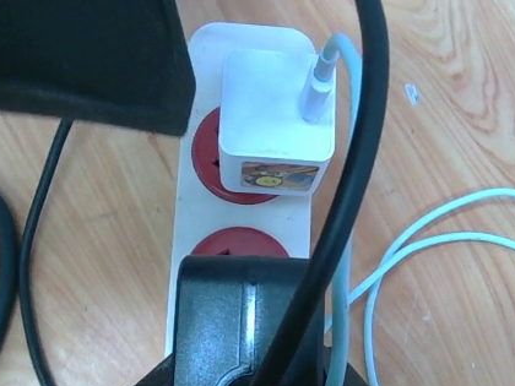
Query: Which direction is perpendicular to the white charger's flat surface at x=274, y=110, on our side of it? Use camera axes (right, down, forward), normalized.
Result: [0.03, -0.28, -0.96]
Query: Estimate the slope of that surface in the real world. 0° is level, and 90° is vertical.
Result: 2°
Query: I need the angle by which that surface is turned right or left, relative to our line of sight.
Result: right by 4°
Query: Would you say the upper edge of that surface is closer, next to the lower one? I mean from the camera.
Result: no
